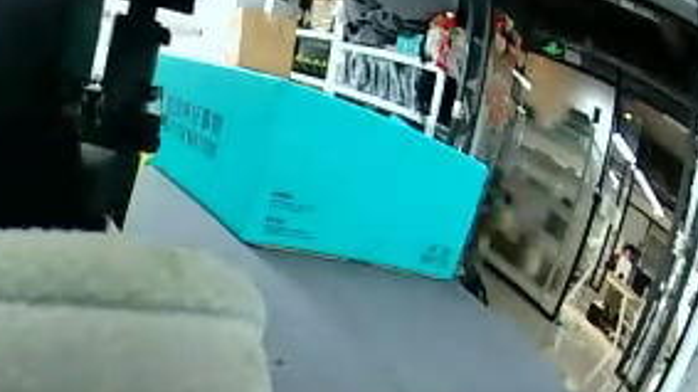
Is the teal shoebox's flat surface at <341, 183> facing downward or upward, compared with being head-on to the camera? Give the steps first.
Normal (right, down, forward): [0.60, 0.34, -0.72]
Result: Downward.
